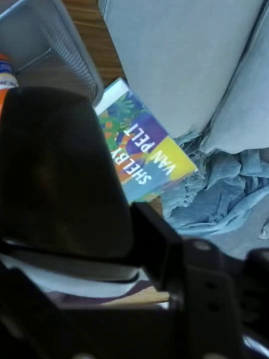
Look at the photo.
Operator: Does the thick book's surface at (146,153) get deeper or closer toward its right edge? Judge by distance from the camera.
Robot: Deeper.
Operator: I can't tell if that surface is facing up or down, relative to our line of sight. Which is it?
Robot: Down.
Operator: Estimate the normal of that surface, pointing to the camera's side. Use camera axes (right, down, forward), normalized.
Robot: (0.41, 0.63, -0.66)
